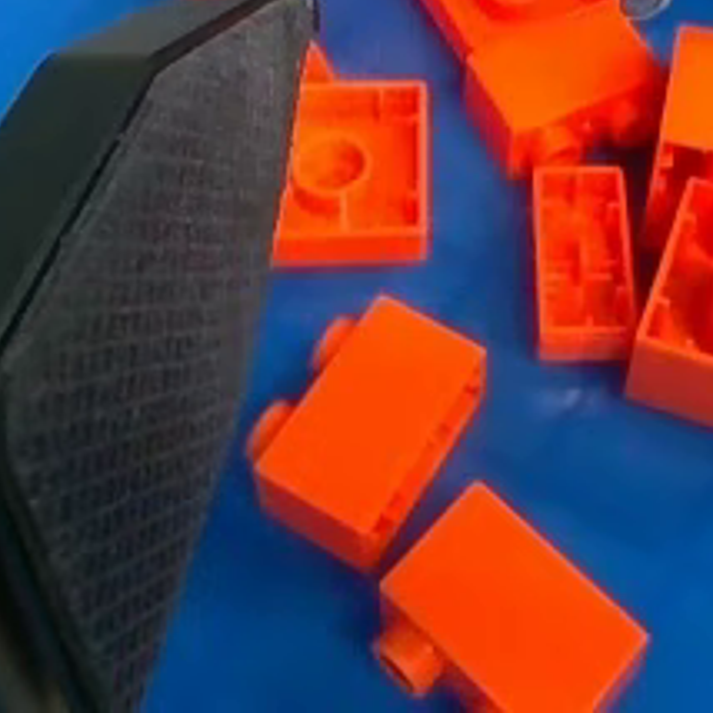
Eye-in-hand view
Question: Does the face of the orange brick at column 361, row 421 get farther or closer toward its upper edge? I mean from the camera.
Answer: farther

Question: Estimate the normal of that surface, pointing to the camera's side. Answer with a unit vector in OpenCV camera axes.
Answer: [-0.04, -0.44, -0.90]

